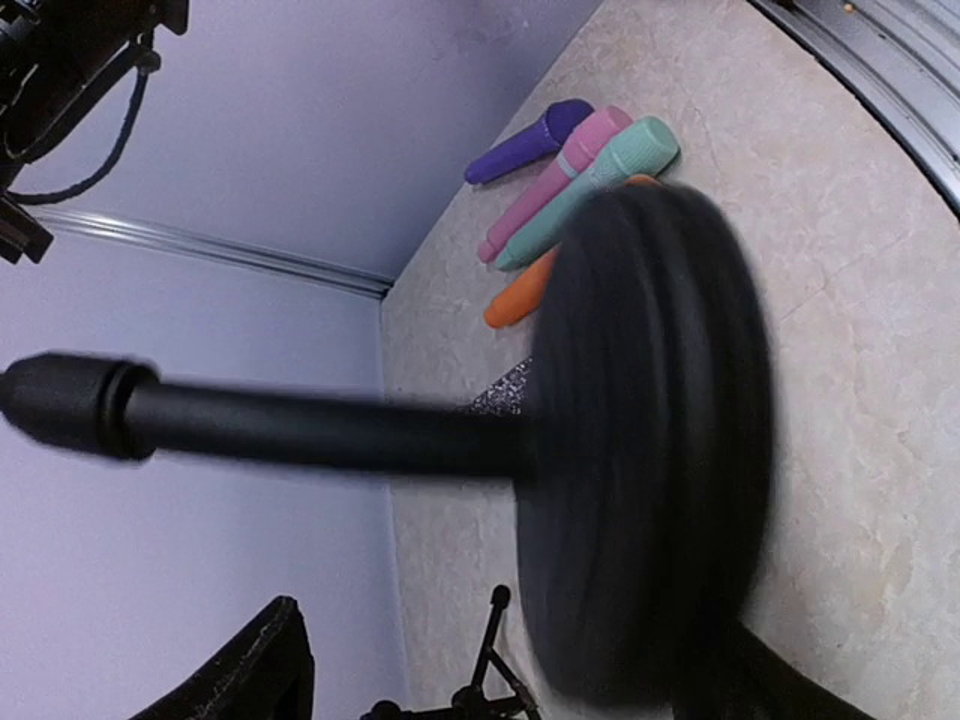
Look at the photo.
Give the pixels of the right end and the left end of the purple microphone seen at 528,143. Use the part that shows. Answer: 590,105 and 467,182
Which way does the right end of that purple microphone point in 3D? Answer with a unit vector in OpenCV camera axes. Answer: x=0.41, y=0.04, z=-0.91
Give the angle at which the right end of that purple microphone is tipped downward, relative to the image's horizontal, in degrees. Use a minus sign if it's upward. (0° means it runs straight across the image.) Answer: -32
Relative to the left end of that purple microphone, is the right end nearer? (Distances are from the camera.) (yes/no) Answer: yes
